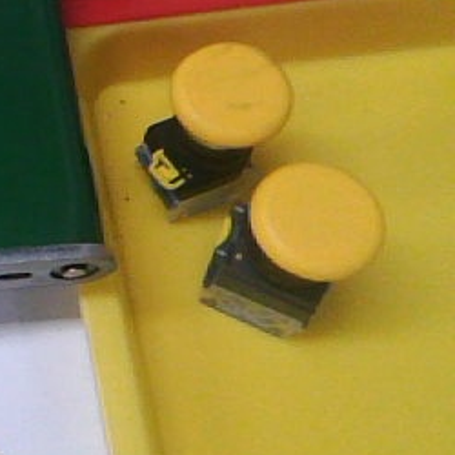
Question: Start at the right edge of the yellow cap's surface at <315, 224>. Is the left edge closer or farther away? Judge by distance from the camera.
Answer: closer

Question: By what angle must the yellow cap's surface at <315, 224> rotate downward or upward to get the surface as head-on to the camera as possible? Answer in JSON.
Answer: {"turn": "down", "degrees": 25}

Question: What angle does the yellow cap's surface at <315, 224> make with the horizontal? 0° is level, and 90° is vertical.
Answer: 2°

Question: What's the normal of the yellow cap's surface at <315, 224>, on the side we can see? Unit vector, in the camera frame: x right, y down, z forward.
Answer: x=0.26, y=-0.39, z=-0.88

